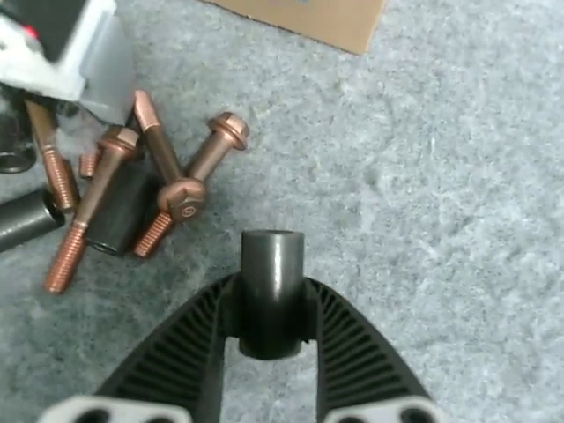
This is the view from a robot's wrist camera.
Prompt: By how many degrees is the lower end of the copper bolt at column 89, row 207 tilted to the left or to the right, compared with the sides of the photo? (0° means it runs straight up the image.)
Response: 24 degrees to the left

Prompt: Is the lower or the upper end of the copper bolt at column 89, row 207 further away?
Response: the upper end

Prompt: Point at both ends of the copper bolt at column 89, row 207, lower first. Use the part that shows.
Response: column 50, row 292 and column 124, row 127

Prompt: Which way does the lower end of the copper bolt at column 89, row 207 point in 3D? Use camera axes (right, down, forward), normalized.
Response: [-0.28, 0.92, -0.27]

